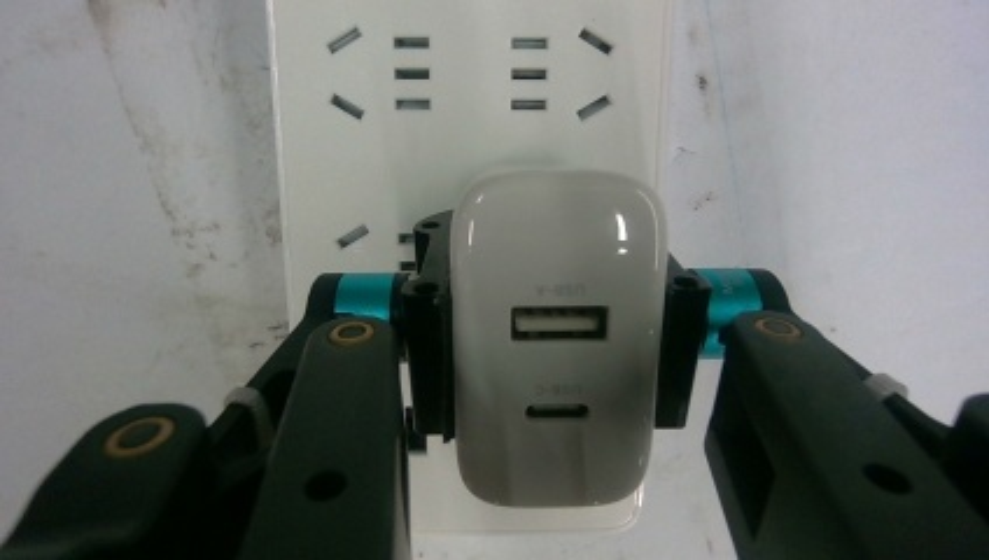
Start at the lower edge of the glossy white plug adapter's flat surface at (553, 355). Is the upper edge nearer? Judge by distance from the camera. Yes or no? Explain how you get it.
Normal (right, down, forward): [-0.01, 0.20, -0.98]
Result: yes

